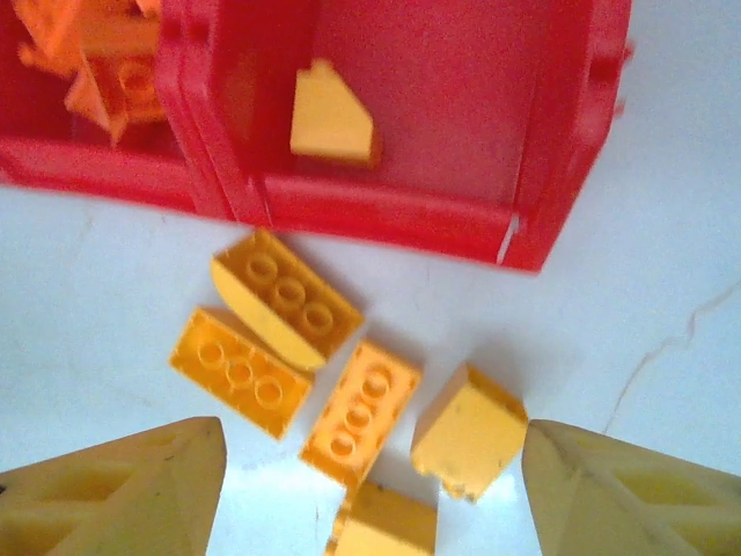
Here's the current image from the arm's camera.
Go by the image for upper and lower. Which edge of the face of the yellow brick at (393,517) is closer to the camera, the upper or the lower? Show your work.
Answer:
Normal (right, down, forward): [0.31, -0.93, -0.18]
Result: The lower edge
